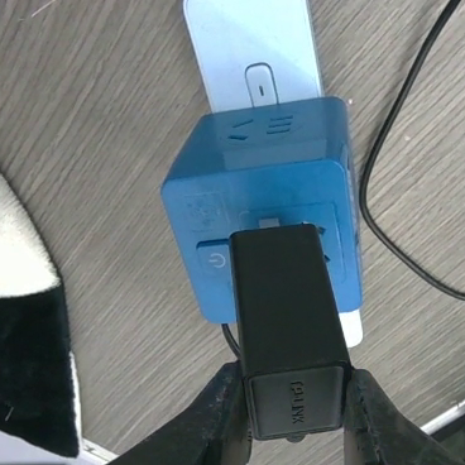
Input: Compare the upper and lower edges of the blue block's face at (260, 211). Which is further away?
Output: lower
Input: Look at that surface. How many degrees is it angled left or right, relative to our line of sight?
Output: 9 degrees left
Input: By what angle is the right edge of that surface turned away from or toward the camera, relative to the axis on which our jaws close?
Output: 4 degrees toward
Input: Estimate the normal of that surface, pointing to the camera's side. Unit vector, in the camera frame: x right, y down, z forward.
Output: (-0.18, 0.48, -0.86)
